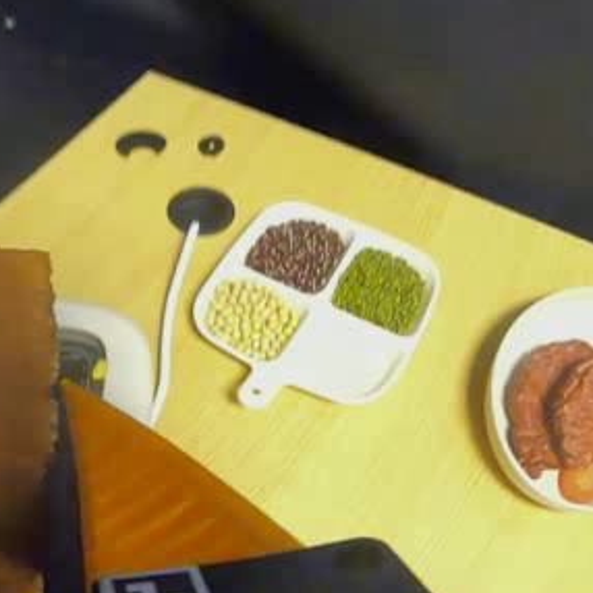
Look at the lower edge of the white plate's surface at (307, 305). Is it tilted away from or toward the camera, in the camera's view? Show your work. Normal (right, down, forward): (0.15, -0.49, -0.86)
Result: Toward the camera.
